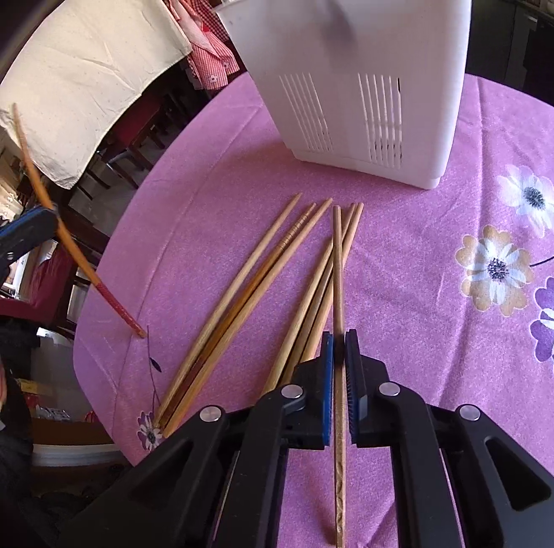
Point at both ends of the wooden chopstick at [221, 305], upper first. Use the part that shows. [301, 193] and [157, 424]
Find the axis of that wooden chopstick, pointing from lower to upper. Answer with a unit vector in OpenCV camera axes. [0.56, -0.82, 0.08]
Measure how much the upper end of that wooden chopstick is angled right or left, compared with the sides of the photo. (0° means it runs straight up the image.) 32 deg right.
